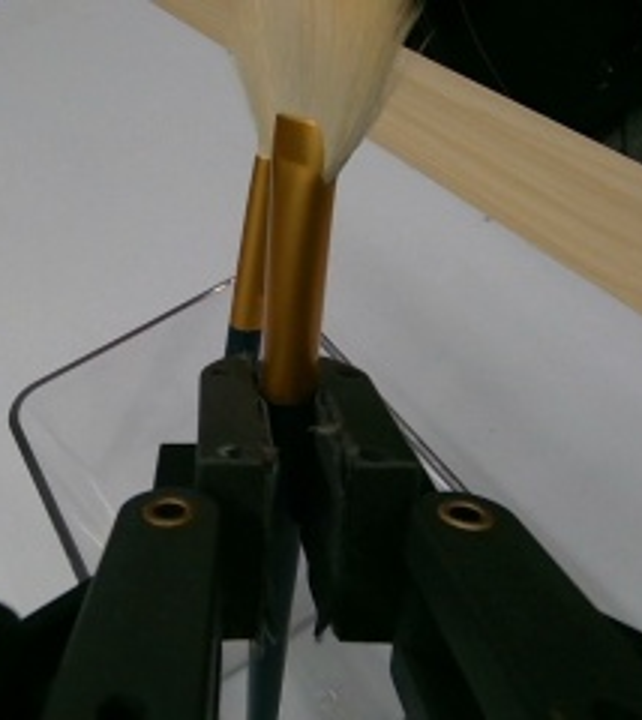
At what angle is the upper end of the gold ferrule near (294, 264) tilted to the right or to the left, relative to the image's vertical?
to the right by 5°
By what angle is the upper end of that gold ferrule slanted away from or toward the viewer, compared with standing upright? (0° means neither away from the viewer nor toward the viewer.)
away from the viewer by 29°
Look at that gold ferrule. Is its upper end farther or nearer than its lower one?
nearer
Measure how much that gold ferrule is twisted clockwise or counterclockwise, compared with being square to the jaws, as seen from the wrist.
clockwise by 1°
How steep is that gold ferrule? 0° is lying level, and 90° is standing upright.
60°
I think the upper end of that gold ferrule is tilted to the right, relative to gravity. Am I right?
yes
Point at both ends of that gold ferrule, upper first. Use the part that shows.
(306, 116) and (283, 404)
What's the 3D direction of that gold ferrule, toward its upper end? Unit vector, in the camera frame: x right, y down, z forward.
x=0.10, y=-0.90, z=-0.42
